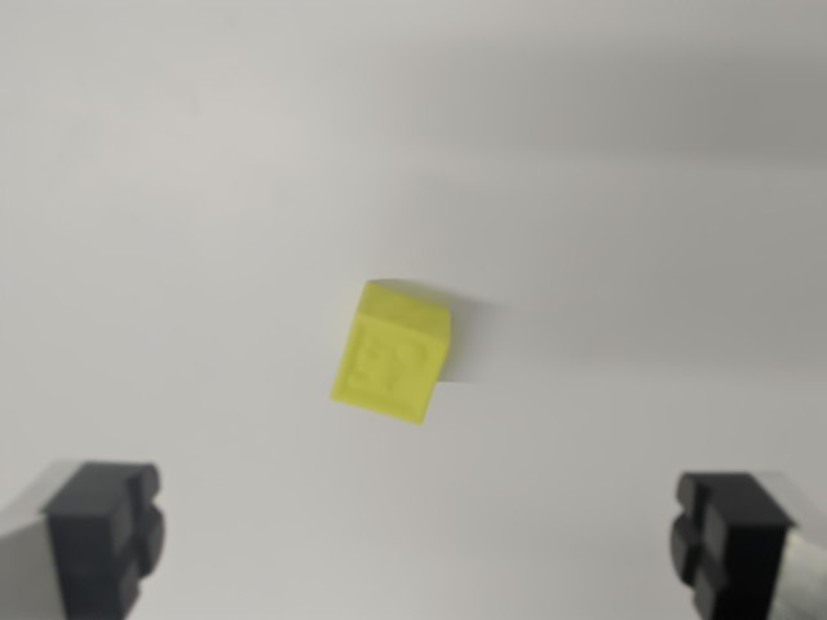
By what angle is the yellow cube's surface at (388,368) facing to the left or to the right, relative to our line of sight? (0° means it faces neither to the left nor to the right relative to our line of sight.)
2° right.
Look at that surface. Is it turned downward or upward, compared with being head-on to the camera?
Down.
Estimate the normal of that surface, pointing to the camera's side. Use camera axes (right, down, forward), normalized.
(0.07, 0.24, -0.97)
